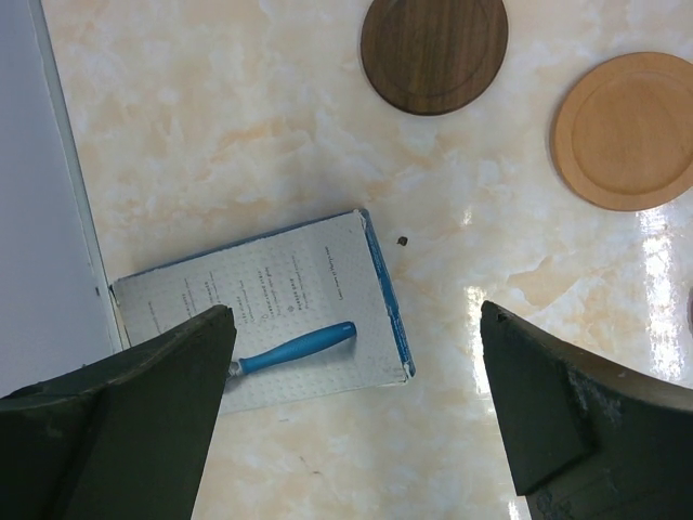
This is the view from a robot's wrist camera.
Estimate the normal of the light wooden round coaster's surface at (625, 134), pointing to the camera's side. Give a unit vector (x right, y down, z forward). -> x=-0.20, y=0.14, z=-0.97
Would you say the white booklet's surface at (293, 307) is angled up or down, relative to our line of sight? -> down
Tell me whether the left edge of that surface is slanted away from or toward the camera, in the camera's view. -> away
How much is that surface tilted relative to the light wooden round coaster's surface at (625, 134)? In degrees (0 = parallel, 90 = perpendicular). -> 1 degree
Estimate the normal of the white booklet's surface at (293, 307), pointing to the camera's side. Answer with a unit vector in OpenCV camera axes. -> x=-0.20, y=0.15, z=-0.97
